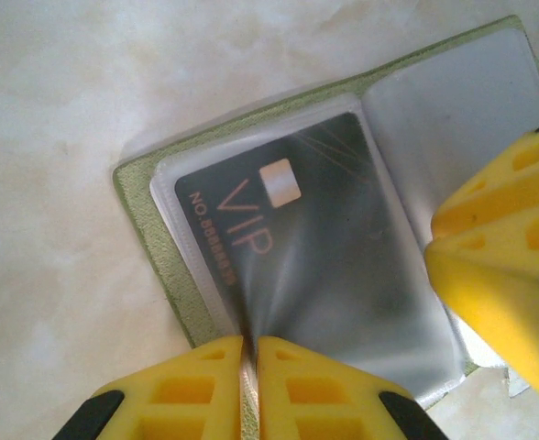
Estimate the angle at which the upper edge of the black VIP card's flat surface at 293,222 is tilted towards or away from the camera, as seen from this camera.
2 deg away from the camera

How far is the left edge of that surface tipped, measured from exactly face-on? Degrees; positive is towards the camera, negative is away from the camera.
23

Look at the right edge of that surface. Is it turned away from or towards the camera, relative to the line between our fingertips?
Away from the camera

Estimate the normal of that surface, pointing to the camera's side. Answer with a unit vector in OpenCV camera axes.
x=0.32, y=-0.03, z=-0.95

